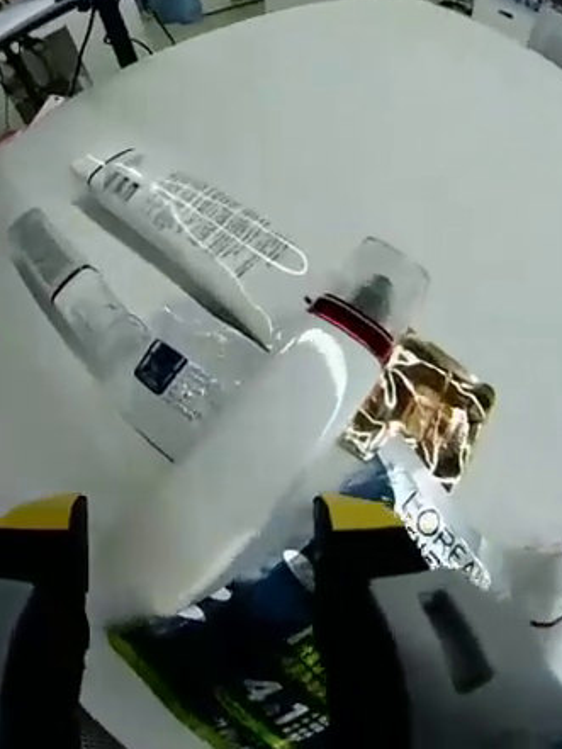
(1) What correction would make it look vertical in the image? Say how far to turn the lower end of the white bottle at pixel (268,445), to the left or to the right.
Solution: turn it to the right by 38°
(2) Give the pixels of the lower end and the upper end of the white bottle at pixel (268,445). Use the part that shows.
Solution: (111,614) and (399,253)
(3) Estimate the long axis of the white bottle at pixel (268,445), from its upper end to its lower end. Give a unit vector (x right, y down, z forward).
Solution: x=-0.59, y=0.77, z=-0.25
